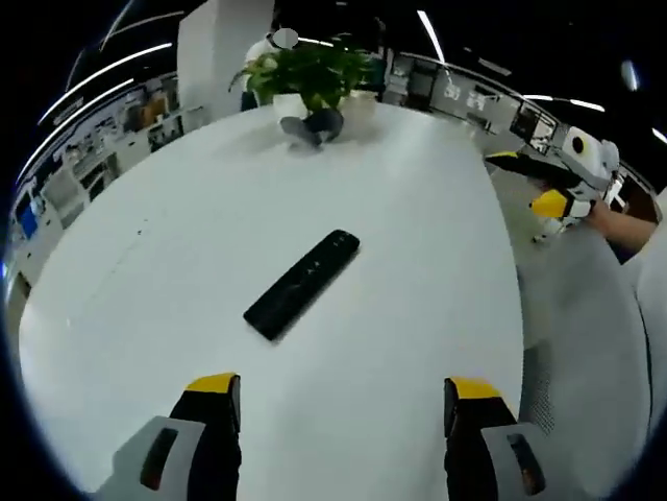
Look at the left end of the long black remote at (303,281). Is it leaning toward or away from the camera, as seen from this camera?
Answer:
Toward.
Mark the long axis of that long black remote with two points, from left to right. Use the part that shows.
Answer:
(255,329) and (352,233)
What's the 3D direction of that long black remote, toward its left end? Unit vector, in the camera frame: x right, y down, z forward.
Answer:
(-0.59, 0.58, -0.56)
